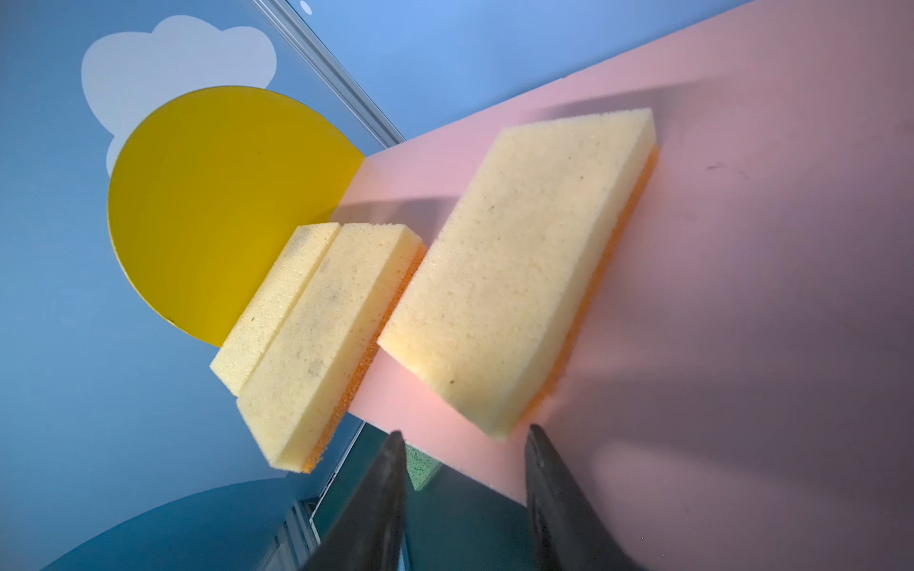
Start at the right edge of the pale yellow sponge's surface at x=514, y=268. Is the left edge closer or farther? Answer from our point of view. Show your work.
Normal (right, down, forward): [-0.55, -0.43, -0.71]
Result: farther

